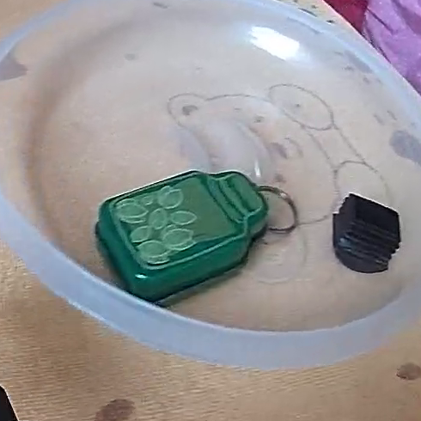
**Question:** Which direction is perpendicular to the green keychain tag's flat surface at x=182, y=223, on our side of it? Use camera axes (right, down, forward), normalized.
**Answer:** x=0.16, y=-0.68, z=-0.71

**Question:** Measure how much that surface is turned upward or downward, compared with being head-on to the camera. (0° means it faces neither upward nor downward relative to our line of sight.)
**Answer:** upward by 42°

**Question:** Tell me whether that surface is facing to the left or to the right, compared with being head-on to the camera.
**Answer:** to the right

